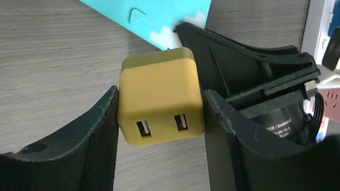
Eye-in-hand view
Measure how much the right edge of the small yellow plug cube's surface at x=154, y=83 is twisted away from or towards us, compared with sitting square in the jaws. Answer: Towards by 8 degrees
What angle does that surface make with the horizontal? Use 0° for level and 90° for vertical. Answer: 63 degrees
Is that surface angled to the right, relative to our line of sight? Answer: No
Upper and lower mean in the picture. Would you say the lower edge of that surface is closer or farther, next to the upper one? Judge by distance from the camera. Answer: Closer
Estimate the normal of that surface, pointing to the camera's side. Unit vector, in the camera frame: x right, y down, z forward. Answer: (-0.13, -0.56, -0.82)
